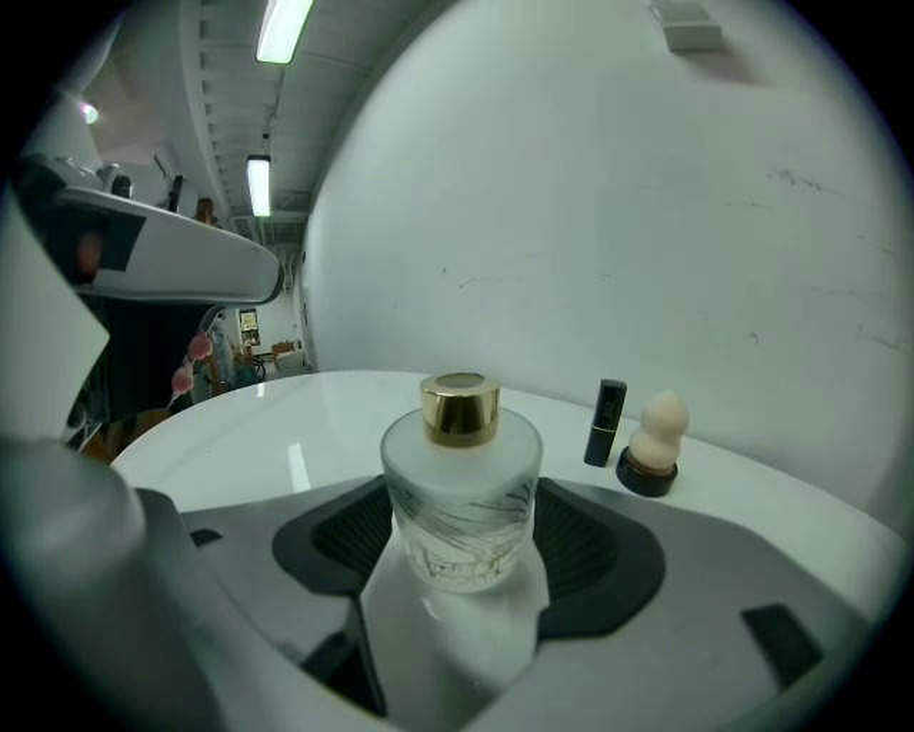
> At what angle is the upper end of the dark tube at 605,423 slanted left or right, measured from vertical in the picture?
14 degrees right.
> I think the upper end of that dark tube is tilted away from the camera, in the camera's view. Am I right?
No.
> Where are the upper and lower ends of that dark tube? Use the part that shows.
615,380 and 593,466
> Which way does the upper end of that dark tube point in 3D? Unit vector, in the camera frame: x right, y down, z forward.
(0.01, -0.97, -0.23)
